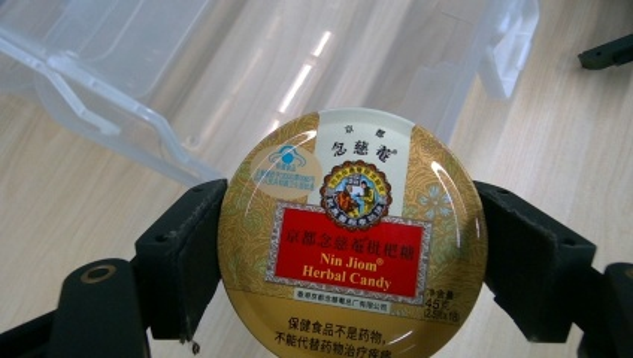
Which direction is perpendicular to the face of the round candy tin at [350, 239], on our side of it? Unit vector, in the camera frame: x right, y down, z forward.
[-0.04, -0.05, -1.00]
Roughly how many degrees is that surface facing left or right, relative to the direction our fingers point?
3 degrees left
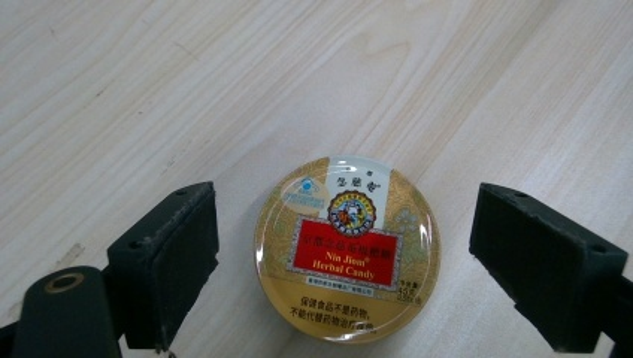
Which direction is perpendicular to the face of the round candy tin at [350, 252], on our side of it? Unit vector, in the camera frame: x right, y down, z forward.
[-0.01, -0.27, -0.96]
